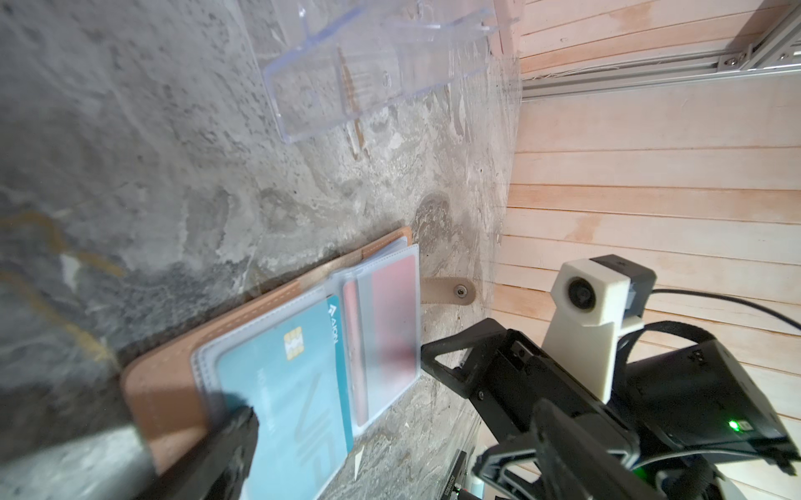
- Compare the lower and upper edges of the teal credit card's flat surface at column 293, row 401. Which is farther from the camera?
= the lower edge
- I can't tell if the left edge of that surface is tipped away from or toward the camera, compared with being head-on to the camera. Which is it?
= toward the camera
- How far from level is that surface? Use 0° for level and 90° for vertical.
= 2°
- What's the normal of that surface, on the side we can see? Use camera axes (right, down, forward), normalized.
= (0.87, 0.13, -0.48)
